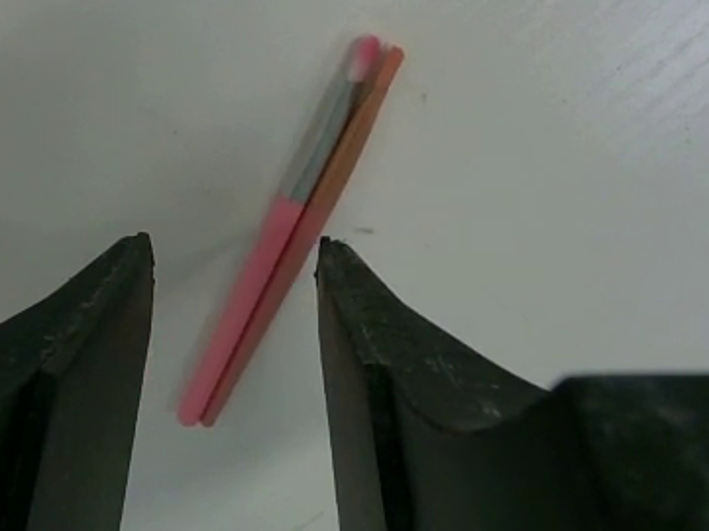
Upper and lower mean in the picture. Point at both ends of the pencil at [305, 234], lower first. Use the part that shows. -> [206, 425] and [400, 49]
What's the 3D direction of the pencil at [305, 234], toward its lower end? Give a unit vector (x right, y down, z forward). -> [-0.45, 0.80, 0.40]
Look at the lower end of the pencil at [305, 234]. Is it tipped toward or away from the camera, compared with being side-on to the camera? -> away from the camera
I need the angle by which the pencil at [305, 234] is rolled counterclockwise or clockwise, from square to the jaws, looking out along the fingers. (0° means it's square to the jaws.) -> 27° clockwise
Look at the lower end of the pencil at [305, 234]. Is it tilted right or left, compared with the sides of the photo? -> left
